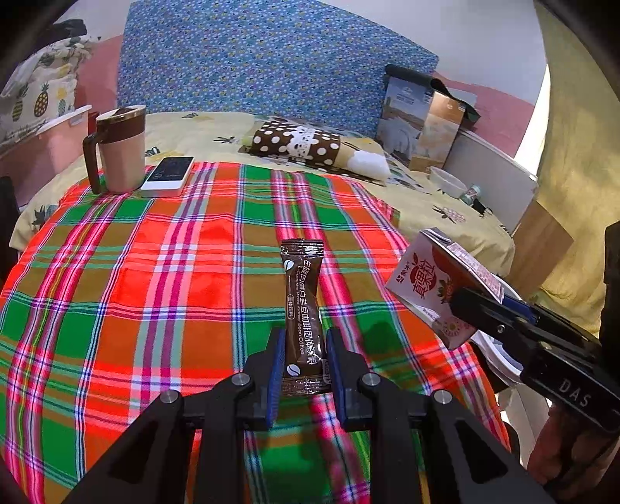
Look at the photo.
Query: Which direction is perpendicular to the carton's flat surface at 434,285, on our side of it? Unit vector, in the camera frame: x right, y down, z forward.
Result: [-0.69, 0.16, -0.71]
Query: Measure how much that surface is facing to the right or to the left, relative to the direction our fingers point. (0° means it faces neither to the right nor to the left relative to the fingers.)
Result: 45° left
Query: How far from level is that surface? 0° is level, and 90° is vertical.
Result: 81°
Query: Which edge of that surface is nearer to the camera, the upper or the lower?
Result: Upper
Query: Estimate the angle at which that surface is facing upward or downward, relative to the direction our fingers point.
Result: 3° down
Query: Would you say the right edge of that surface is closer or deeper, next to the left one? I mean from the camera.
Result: Closer
